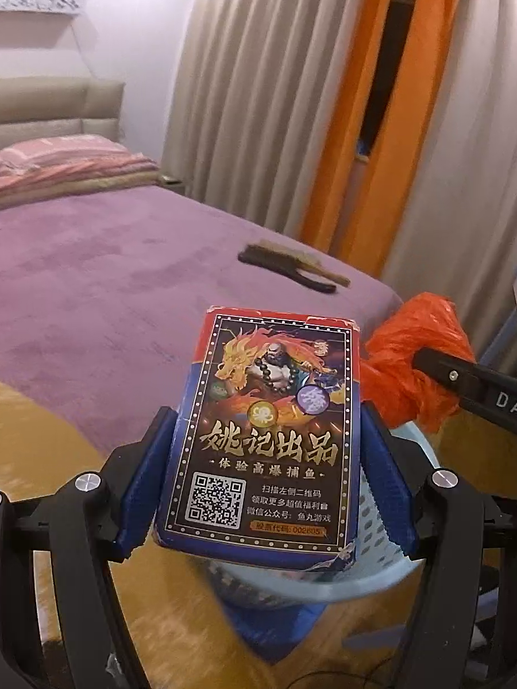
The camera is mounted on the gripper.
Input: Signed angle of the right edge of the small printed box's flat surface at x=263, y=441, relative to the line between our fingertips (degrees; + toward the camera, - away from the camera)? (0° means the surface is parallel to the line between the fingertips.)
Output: 1
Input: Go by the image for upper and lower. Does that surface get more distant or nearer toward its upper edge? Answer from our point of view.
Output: more distant
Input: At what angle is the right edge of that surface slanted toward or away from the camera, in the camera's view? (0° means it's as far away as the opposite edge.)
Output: toward the camera by 1 degree
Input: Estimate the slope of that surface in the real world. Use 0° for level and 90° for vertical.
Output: 21 degrees
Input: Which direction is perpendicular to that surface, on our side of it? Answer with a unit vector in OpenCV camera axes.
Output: (-0.03, -0.61, -0.79)
